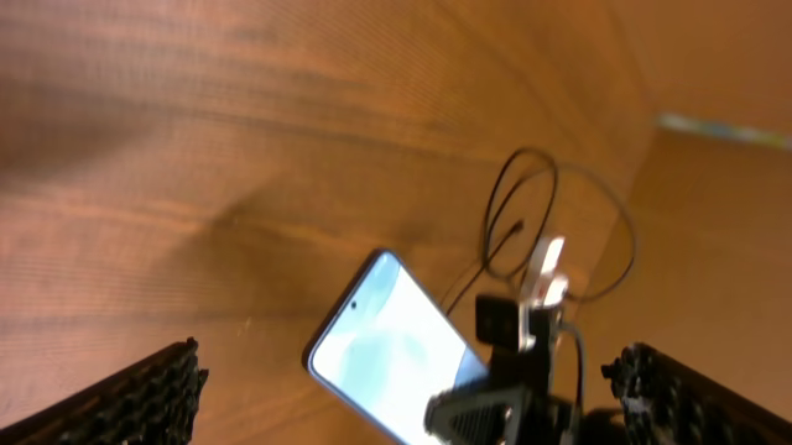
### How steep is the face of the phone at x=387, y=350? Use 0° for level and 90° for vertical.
20 degrees

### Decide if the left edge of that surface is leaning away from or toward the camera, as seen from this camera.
Toward

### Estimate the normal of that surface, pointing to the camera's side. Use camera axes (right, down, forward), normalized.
[0.68, 0.02, -0.73]

